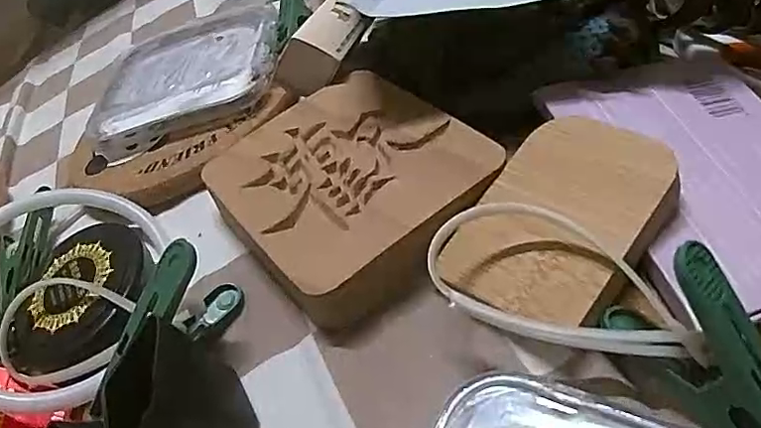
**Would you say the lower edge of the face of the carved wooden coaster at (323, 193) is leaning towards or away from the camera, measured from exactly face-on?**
Towards

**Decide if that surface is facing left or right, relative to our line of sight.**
Left

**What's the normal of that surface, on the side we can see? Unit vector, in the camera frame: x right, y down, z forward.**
x=-0.23, y=-0.69, z=-0.68

